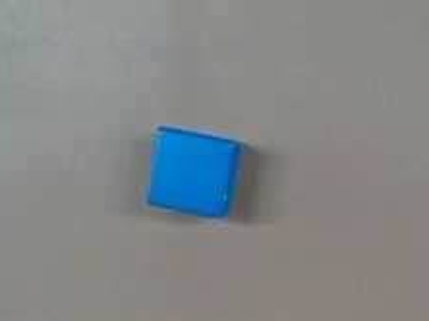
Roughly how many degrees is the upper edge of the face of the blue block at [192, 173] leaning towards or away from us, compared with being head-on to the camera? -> 2 deg towards
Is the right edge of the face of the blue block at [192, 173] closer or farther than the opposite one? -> closer
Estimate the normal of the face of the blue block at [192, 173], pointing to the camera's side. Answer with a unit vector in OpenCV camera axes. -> [-0.18, 0.01, -0.98]
